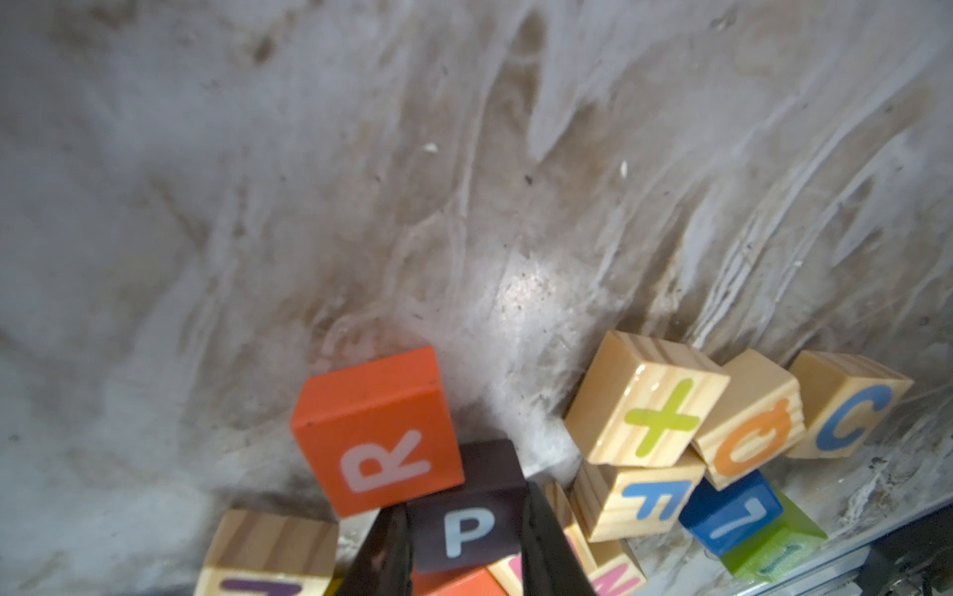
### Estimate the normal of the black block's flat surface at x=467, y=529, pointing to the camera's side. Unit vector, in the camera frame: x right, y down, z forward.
(0.17, 0.36, -0.92)

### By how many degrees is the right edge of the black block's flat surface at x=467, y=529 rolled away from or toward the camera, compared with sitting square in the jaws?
9° away

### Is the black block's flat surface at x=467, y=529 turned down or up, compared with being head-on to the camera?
down

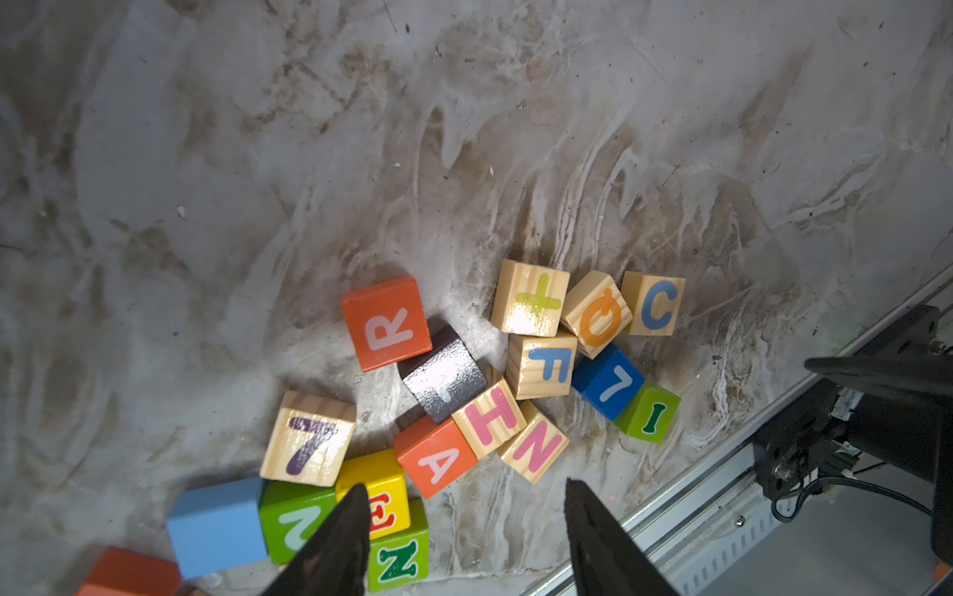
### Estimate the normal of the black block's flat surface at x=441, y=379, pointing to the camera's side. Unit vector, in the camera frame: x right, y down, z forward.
(0.32, 0.21, -0.92)

